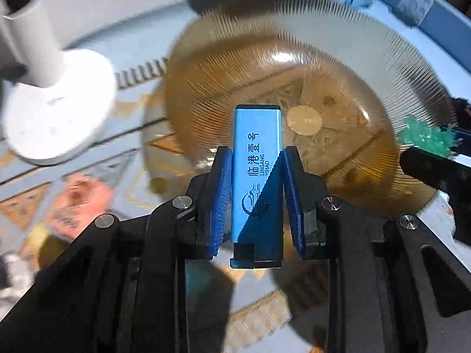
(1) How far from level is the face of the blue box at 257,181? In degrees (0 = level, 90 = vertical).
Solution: 10 deg
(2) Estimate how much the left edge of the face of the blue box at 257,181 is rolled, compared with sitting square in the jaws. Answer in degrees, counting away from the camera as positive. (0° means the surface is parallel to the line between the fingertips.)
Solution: -3
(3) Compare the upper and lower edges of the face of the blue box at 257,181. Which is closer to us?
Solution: The lower edge
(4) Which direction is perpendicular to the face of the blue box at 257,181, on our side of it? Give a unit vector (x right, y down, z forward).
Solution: (0.00, -0.22, -0.98)
